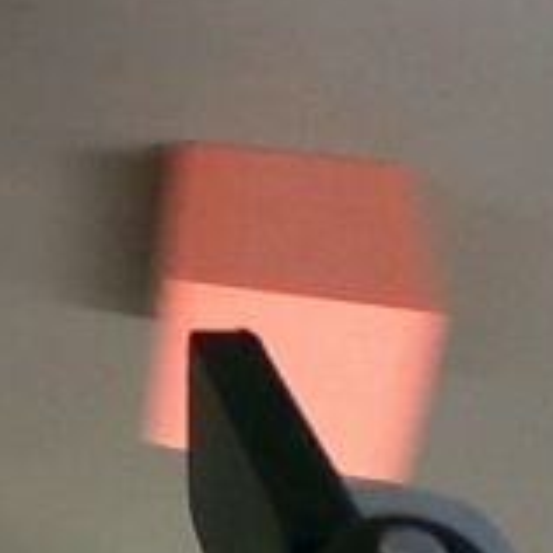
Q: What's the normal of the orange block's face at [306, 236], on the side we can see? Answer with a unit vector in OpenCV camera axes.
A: (0.16, -0.74, -0.65)
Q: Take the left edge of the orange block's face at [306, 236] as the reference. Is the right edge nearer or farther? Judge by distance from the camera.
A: Farther
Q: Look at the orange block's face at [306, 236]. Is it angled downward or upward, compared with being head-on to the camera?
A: Upward
